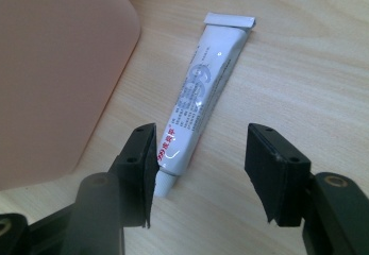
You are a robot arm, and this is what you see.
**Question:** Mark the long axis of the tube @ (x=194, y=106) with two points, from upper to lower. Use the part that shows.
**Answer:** (x=234, y=9) and (x=158, y=196)

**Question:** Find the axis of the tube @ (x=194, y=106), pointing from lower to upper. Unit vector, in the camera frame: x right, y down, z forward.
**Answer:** x=0.37, y=-0.93, z=0.00

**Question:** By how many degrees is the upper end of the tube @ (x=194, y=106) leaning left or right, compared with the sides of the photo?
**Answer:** 22 degrees right

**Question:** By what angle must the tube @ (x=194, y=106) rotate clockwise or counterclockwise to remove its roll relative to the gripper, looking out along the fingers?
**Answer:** turn it 23 degrees counterclockwise

